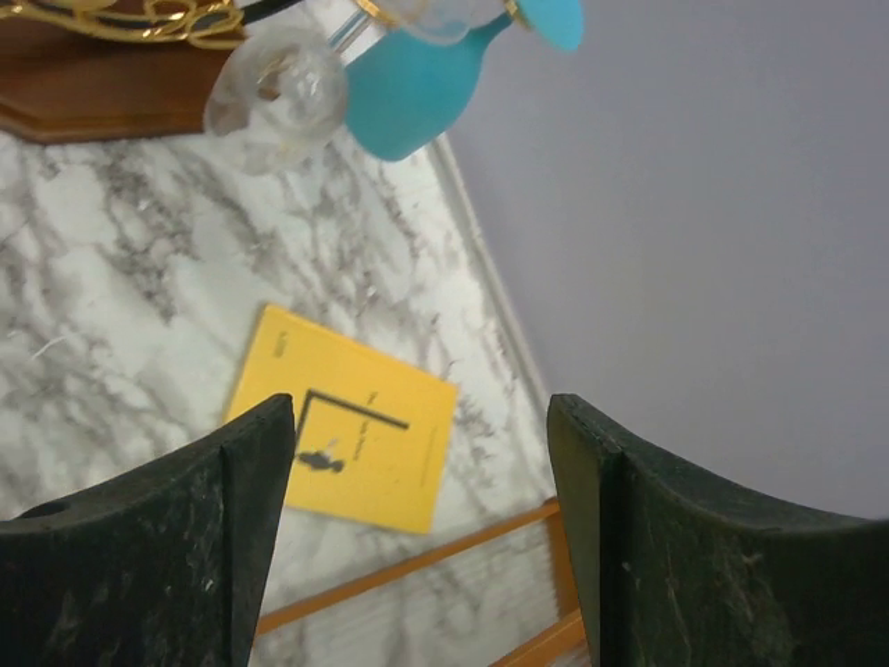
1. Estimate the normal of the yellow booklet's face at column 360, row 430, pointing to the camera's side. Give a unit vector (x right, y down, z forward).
[0.65, -0.14, -0.75]
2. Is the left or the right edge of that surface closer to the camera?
the left edge
